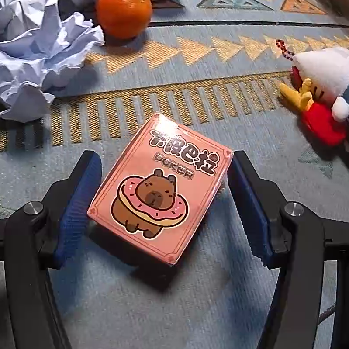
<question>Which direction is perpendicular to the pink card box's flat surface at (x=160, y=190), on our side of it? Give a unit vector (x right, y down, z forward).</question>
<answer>[0.09, -0.25, -0.96]</answer>
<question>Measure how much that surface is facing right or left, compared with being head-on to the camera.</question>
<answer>right by 3°</answer>
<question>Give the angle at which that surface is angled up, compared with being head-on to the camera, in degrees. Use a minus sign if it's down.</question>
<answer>11</answer>
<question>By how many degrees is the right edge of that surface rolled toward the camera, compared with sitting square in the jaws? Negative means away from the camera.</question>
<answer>-2</answer>
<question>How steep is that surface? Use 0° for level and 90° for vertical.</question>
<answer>8°</answer>
